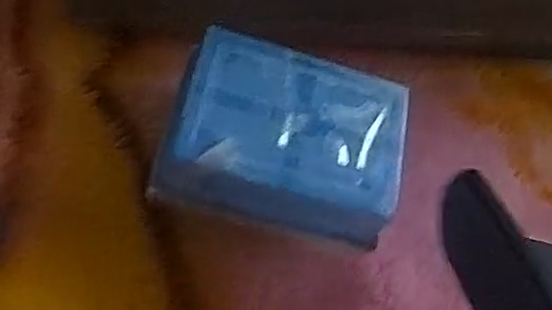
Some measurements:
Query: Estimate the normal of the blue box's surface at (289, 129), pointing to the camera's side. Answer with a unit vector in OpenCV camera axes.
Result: (0.31, -0.32, -0.90)
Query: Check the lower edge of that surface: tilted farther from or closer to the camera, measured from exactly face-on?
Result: Closer
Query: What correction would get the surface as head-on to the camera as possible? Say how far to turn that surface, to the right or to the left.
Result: Turn it 20° left
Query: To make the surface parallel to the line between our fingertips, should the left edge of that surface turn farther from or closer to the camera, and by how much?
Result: Turn it 12° farther from the camera
